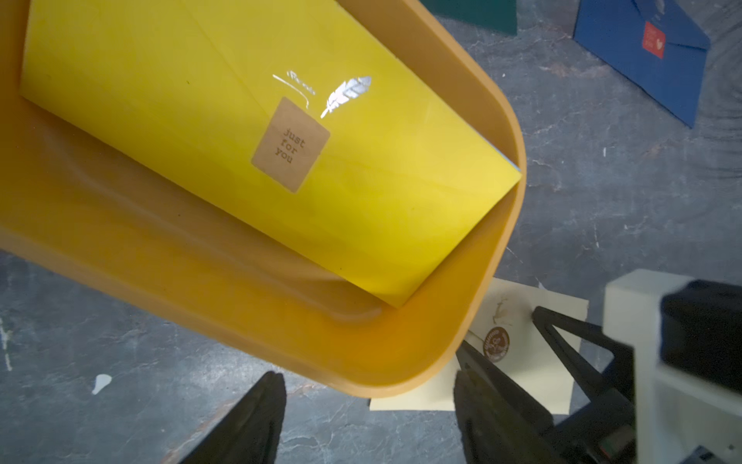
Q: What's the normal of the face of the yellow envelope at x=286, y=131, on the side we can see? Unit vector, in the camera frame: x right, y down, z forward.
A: (0.12, 0.36, -0.92)
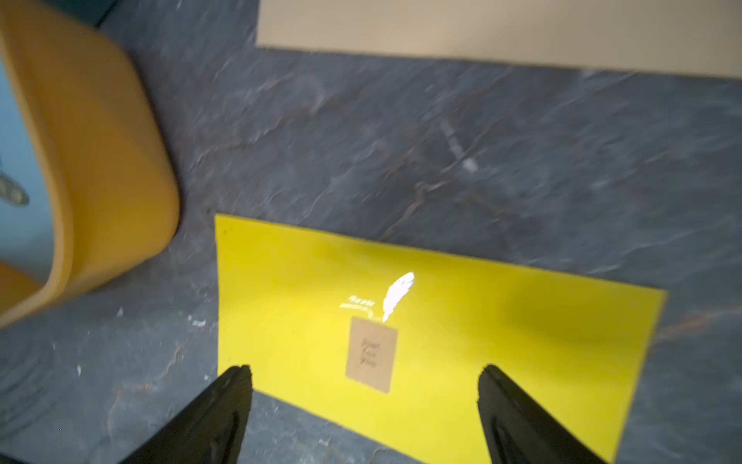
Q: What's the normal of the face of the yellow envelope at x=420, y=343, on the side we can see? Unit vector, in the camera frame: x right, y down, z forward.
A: (-0.33, 0.16, -0.93)
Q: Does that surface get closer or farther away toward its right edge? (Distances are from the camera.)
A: closer
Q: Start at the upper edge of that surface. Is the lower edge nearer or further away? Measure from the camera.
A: further away
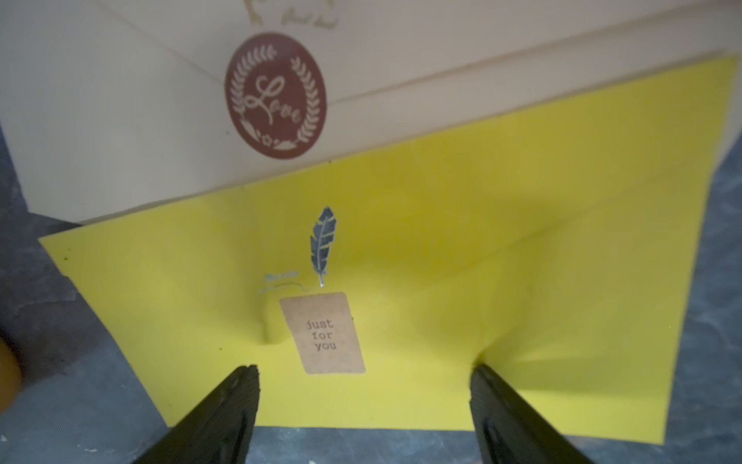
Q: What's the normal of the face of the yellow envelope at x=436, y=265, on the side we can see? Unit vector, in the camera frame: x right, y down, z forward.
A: (-0.16, 0.36, -0.92)
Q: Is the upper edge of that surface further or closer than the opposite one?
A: closer
